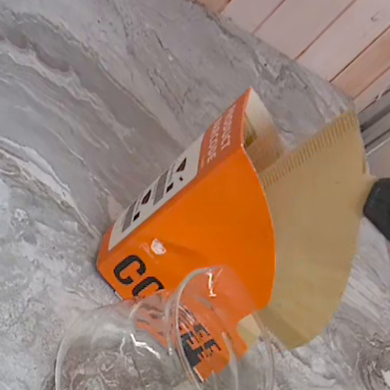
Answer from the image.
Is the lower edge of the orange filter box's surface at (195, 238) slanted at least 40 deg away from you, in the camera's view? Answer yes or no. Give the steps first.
Normal (right, down, forward): x=-0.23, y=0.43, z=-0.87
Result: no
